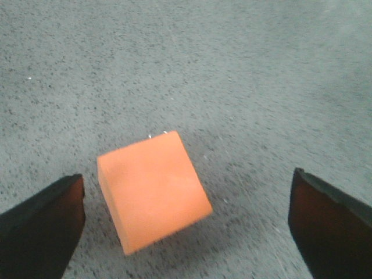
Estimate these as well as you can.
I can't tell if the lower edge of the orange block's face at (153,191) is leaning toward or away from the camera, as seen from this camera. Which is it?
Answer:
Toward.
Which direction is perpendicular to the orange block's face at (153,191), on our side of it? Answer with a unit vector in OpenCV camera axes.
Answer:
[0.22, -0.41, -0.89]
